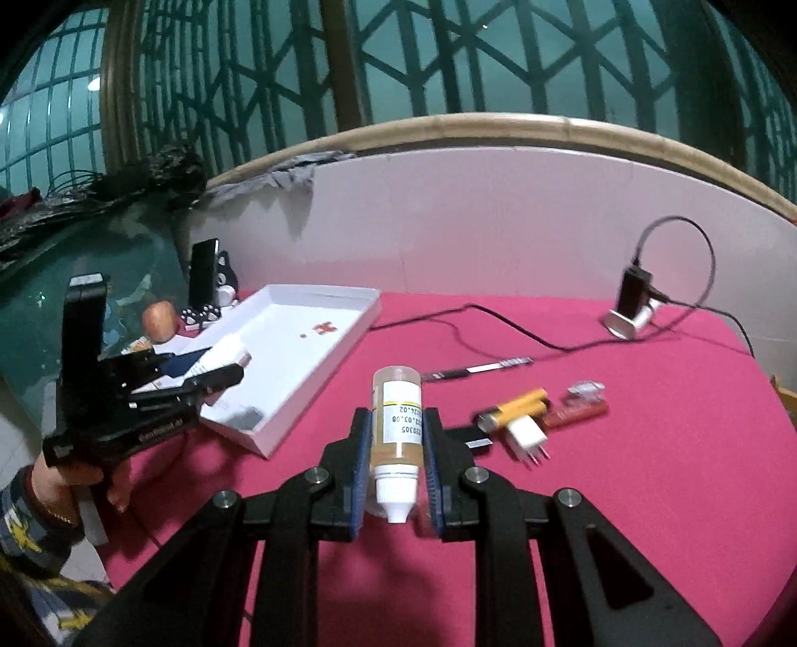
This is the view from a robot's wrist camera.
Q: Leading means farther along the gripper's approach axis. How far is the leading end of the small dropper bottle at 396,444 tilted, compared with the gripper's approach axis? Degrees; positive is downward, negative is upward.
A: -37
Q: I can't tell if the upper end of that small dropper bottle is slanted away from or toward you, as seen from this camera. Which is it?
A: away from me
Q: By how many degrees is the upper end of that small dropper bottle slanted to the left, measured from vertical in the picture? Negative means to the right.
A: -1
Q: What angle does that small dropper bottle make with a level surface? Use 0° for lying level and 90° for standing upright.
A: 18°
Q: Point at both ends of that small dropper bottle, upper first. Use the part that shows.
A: 398,366 and 395,522
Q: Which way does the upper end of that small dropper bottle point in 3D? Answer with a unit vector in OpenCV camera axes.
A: x=0.01, y=-0.76, z=0.64
